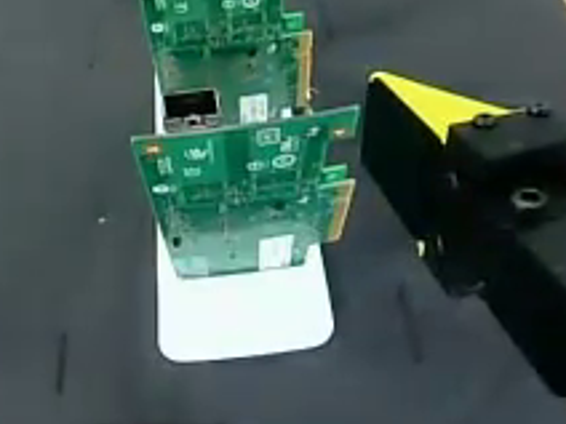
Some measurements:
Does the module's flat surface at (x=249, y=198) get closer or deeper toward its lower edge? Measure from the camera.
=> deeper
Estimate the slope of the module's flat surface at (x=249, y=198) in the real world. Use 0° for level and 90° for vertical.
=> 89 deg
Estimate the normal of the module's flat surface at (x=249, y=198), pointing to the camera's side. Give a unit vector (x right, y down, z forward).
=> [0.17, 0.88, -0.44]
